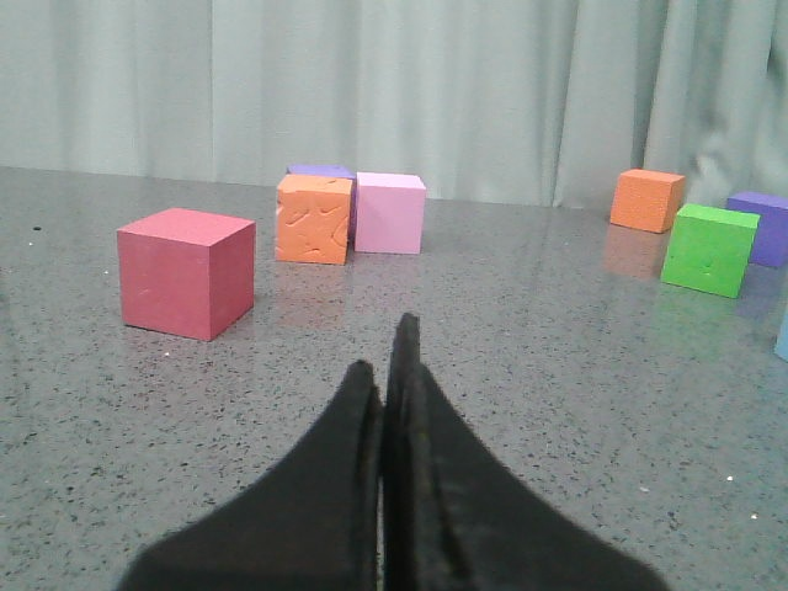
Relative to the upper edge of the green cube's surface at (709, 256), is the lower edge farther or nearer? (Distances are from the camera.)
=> Farther.
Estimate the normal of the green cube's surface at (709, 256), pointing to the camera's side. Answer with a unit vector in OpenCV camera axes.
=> x=-0.53, y=0.29, z=-0.79
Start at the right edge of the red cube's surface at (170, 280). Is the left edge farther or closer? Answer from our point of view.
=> Farther.
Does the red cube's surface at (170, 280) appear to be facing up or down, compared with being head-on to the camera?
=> Down.
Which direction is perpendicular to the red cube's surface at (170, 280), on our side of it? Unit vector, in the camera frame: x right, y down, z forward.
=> x=-0.25, y=0.36, z=-0.90
